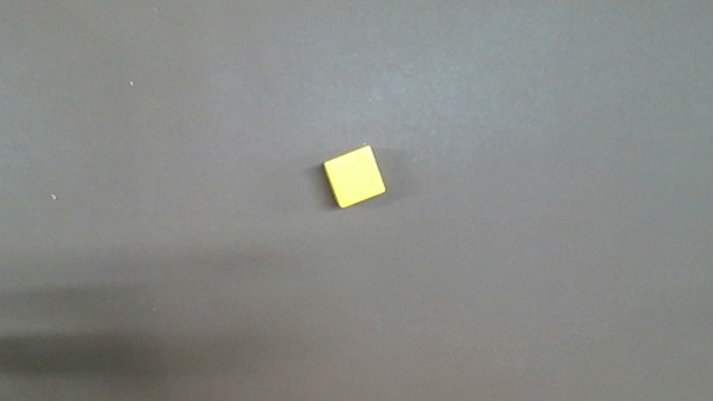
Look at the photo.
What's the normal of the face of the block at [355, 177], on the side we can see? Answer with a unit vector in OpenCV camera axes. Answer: (0.06, 0.03, -1.00)
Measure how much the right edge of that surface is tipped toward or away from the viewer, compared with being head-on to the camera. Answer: 4° away
